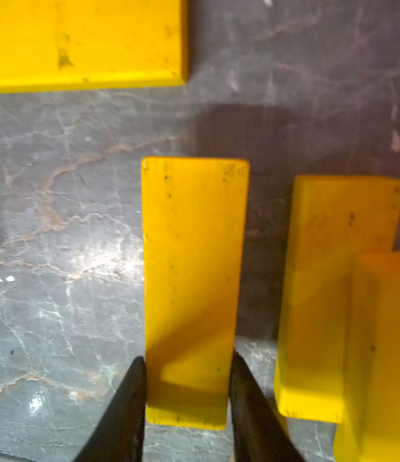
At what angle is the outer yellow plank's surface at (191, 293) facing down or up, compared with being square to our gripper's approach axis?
Up by 13°
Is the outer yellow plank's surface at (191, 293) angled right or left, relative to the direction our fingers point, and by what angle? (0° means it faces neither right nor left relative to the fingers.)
Left by 3°
